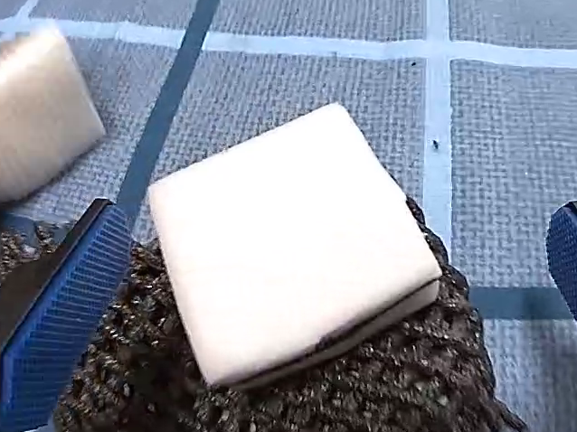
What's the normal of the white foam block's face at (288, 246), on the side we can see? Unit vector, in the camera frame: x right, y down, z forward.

[-0.14, -0.45, -0.88]

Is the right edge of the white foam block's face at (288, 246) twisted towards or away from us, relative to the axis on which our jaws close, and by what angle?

4 deg towards us

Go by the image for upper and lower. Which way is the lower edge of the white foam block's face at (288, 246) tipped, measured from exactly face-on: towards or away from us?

Towards us

